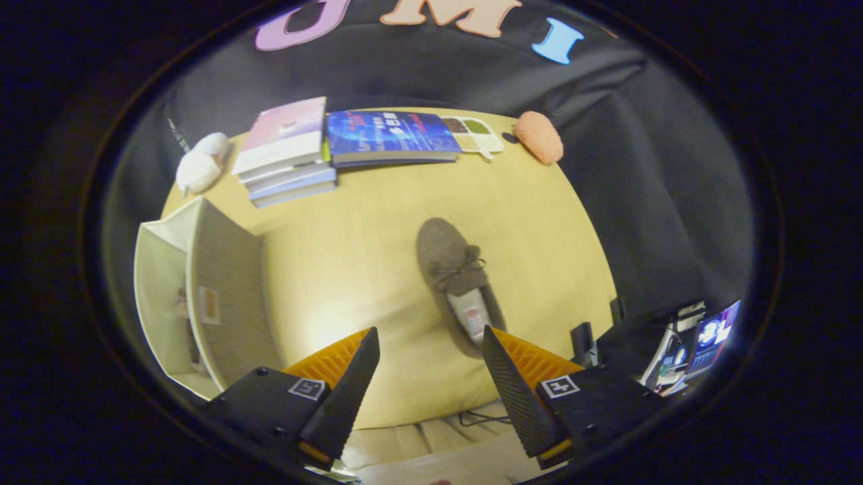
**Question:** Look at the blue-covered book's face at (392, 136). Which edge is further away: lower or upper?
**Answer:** the upper edge

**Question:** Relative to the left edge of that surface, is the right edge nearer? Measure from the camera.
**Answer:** no

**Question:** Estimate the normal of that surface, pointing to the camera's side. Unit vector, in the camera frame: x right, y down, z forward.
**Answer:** x=0.34, y=-0.39, z=-0.85

